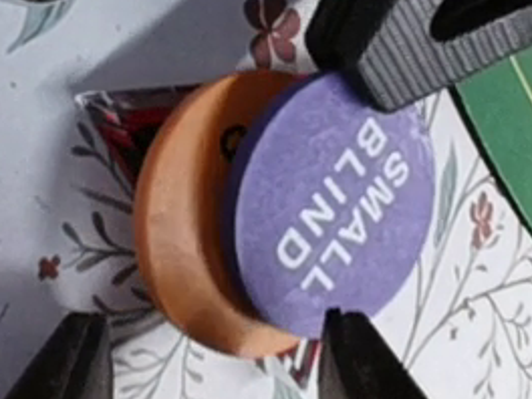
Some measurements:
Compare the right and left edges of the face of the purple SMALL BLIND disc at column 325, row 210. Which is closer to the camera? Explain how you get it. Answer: Normal (right, down, forward): (0.59, 0.19, -0.79)
Result: the left edge
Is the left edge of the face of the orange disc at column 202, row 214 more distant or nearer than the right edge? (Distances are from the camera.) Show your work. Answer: Normal (right, down, forward): (0.64, 0.08, -0.76)
Result: nearer
